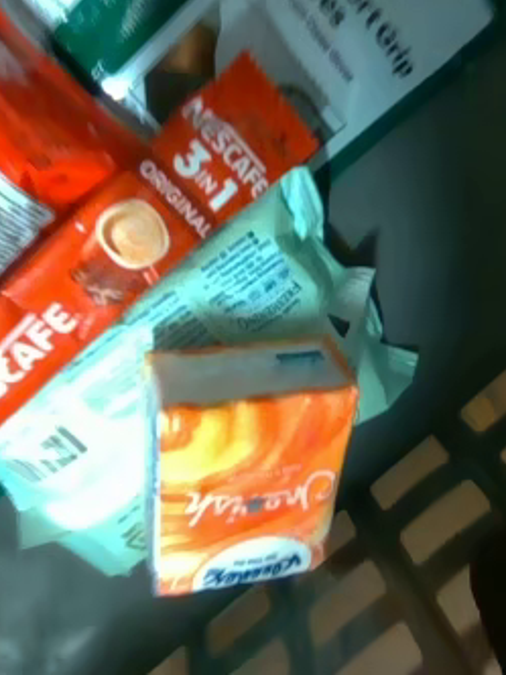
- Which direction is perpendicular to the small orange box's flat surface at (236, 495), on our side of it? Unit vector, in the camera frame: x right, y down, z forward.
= (0.27, 0.56, -0.78)
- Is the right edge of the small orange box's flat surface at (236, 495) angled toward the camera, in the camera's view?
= No.
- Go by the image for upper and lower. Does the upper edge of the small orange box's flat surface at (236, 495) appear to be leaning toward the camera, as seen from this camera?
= Yes.
